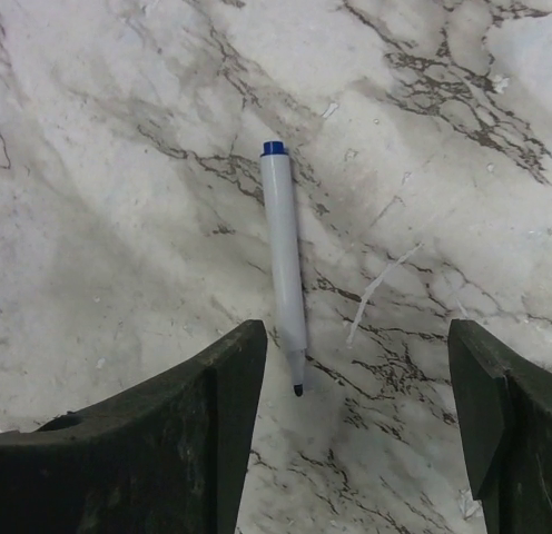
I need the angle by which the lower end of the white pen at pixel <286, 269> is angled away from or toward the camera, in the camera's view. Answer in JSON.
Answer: {"direction": "away", "degrees": 3}
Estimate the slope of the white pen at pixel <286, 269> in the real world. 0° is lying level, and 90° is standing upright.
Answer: 3 degrees
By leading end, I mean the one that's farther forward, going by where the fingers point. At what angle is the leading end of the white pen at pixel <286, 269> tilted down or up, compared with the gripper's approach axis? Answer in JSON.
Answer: {"direction": "up", "degrees": 44}
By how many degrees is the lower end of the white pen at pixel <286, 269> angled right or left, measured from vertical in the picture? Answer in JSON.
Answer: {"direction": "right", "degrees": 6}
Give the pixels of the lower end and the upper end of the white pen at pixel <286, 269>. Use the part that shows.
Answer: <300, 395> and <272, 141>
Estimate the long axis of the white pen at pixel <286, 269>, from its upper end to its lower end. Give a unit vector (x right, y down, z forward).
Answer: (0.11, 0.99, 0.05)
